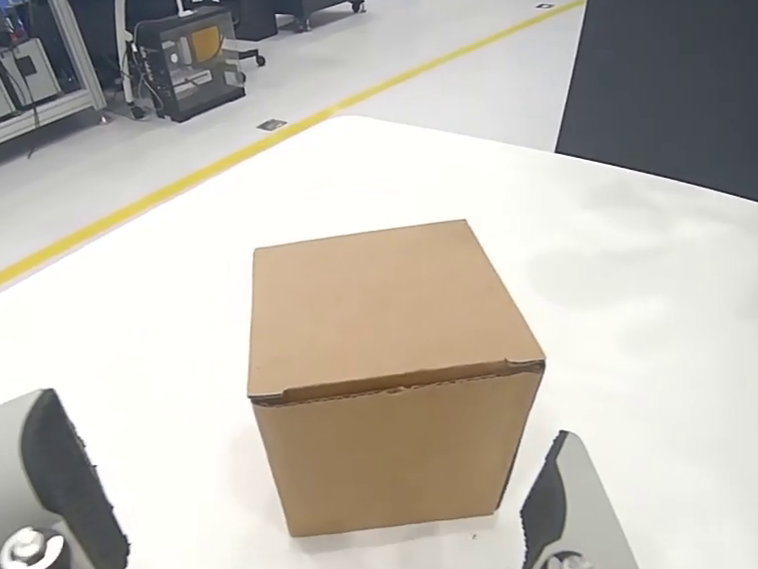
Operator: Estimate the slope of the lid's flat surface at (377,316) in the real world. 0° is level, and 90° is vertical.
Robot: 1°
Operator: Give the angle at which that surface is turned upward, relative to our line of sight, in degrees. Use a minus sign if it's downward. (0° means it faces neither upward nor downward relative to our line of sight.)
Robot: 52
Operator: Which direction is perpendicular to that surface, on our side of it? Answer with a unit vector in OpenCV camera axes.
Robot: x=-0.04, y=-0.82, z=-0.57
